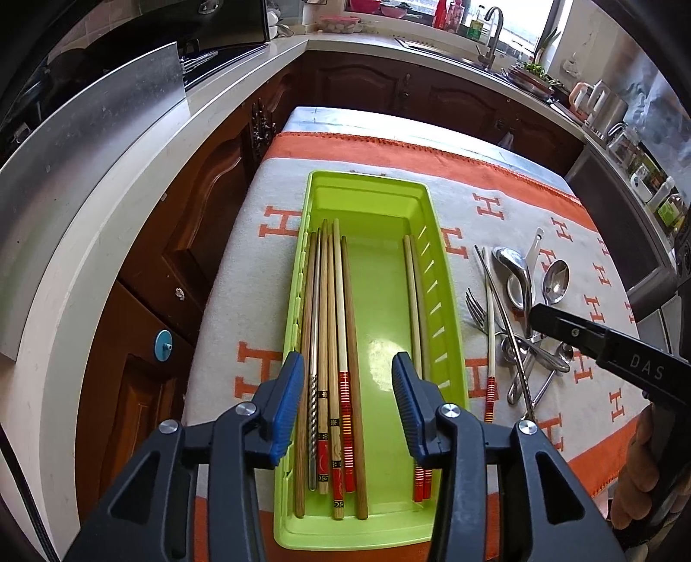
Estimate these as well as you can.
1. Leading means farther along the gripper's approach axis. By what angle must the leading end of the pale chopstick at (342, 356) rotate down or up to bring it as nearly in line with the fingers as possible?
Turn it 47° down
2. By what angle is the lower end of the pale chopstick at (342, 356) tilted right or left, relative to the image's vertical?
3° right
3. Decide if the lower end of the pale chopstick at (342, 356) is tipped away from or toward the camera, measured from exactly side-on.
Toward
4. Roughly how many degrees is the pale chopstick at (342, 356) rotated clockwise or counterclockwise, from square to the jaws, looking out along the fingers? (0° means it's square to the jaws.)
4° counterclockwise
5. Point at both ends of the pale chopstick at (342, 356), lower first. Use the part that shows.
(350, 492) and (335, 218)
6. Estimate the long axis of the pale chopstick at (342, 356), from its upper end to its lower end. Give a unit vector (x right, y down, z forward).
(0.06, 0.86, -0.51)
